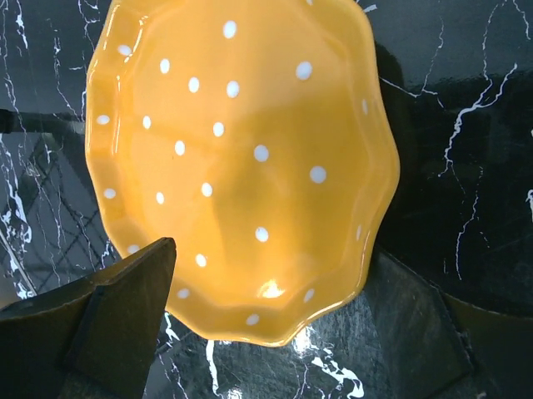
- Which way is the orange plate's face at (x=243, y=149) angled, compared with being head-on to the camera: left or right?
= left
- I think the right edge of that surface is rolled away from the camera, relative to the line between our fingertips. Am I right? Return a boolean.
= false
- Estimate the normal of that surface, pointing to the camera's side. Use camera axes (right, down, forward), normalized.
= [-0.51, 0.15, -0.85]
